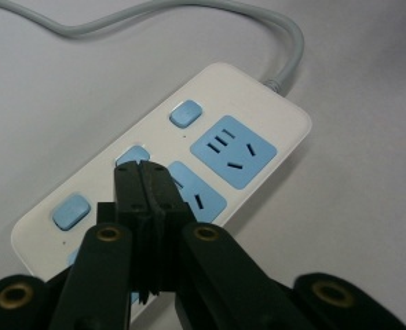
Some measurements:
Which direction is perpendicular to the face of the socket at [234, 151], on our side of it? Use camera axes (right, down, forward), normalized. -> (0.18, -0.45, -0.87)
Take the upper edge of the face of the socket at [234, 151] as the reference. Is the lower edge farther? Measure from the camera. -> No
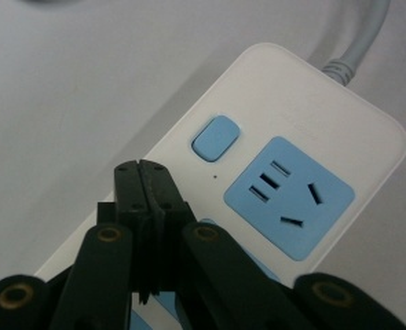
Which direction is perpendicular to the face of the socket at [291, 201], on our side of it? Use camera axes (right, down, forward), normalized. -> (0.16, -0.23, -0.96)
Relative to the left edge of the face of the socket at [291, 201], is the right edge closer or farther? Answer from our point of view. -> Farther
